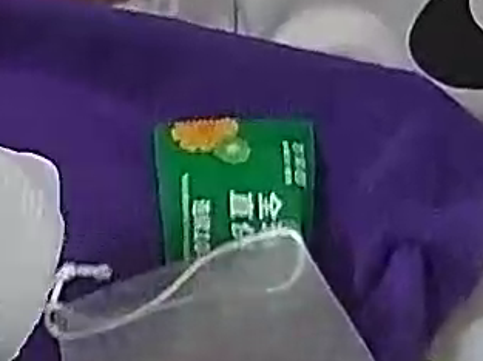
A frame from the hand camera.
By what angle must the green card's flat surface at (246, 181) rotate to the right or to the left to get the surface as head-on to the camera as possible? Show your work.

Normal (right, down, forward): (0.05, -0.64, -0.76)
Result: Turn it 4 degrees to the left

